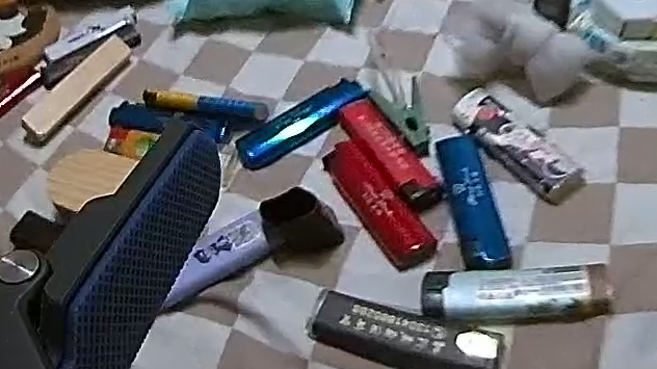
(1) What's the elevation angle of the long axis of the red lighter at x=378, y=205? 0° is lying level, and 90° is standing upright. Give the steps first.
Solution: Ends: lower x=423, y=263; upper x=335, y=145
Axis, upper to lower (right, down, forward): x=0.42, y=0.66, z=-0.63
Up: x=-0.19, y=-0.58, z=-0.79
Result: 2 degrees
